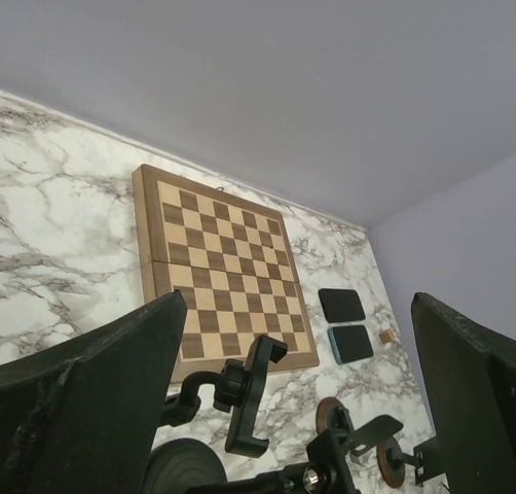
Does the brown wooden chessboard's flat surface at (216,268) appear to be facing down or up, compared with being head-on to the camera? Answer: Up.
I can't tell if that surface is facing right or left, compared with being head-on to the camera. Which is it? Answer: Right.
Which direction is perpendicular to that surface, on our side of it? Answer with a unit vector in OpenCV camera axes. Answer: x=0.70, y=-0.41, z=-0.58
